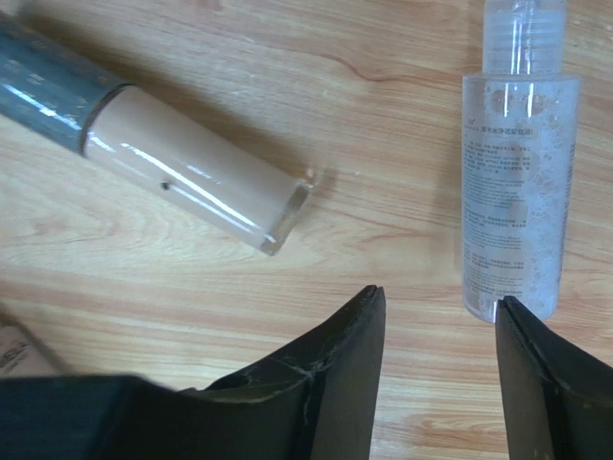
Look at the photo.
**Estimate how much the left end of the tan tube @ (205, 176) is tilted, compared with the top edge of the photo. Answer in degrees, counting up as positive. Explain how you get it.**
Ends: left (96, 115); right (294, 225)
Result: 29

